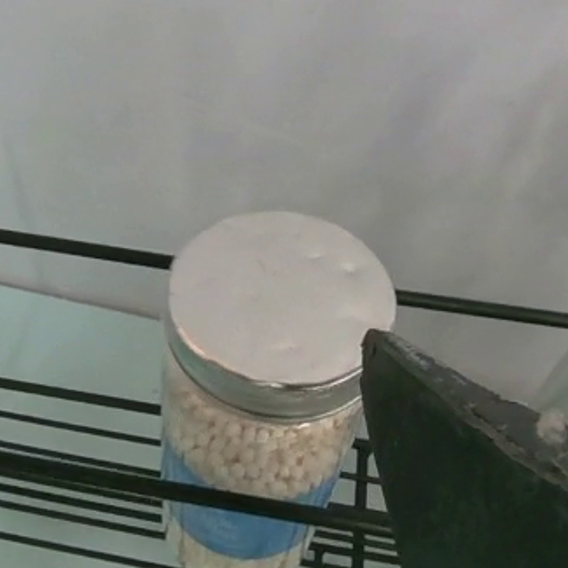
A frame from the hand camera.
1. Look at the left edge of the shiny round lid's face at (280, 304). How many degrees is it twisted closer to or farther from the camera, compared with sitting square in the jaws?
2 deg closer to the camera
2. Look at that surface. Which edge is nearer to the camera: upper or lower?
The lower edge
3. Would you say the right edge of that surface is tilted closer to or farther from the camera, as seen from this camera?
Farther from the camera
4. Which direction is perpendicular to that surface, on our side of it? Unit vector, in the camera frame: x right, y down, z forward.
(0.15, -0.61, -0.78)
